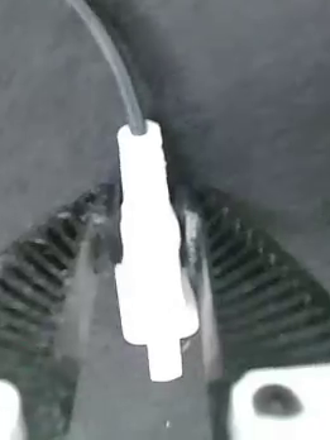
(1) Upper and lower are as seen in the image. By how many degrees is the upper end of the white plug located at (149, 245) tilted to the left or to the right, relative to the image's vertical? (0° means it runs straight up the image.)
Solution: 3° left
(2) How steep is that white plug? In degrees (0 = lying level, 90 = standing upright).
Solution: 18°
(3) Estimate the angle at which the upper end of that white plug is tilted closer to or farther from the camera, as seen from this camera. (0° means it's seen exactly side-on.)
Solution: 29° closer
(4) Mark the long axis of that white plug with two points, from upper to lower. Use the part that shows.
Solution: (142, 122) and (157, 381)
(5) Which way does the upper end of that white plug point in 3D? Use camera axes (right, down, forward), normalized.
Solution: [-0.04, -0.91, -0.42]
